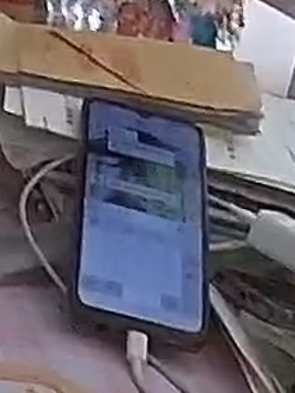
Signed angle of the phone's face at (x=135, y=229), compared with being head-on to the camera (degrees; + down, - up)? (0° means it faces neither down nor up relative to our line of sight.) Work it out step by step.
Normal (right, down, forward): x=0.28, y=-0.64, z=-0.72
Result: -39
